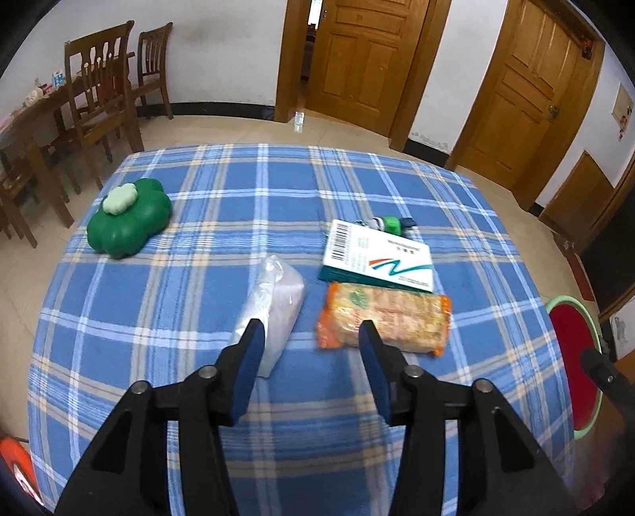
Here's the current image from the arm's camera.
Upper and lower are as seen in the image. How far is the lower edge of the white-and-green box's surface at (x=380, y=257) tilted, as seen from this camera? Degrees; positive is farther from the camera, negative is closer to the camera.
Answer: -39
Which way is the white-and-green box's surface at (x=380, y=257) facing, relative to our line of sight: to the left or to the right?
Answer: To the right.
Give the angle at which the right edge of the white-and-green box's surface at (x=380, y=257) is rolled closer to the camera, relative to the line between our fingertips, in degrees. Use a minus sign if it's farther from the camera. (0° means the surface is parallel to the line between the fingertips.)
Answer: -7
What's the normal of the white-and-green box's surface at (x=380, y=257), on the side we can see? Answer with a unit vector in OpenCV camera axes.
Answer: (0.14, -0.59, -0.79)
